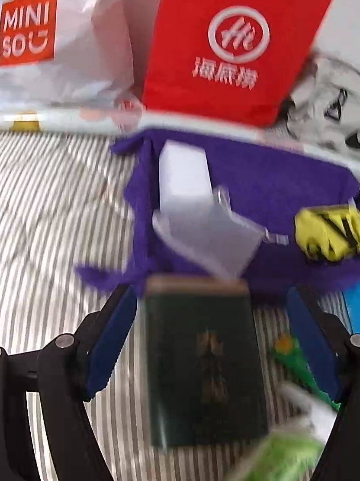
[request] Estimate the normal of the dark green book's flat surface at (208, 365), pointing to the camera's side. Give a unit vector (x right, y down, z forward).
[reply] (0.18, -0.52, -0.84)
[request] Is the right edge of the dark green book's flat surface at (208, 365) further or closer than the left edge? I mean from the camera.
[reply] further
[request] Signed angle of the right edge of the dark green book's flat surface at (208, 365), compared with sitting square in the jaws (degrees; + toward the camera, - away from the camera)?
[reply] -15
